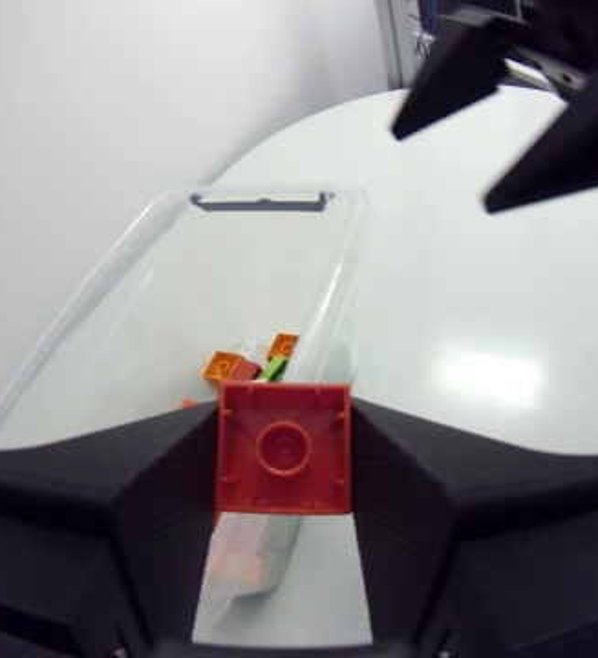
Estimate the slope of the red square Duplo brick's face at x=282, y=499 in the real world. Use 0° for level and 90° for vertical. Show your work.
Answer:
Normal (right, down, forward): [0.03, -0.27, -0.96]
Up: [-0.21, -0.62, -0.75]
Result: 27 degrees
